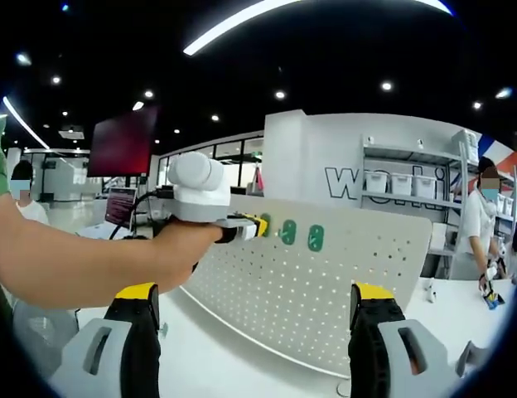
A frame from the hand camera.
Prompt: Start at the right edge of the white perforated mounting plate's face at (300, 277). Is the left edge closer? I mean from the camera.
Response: No.

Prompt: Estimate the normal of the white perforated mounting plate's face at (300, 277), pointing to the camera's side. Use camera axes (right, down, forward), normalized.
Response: x=-0.59, y=-0.01, z=-0.80

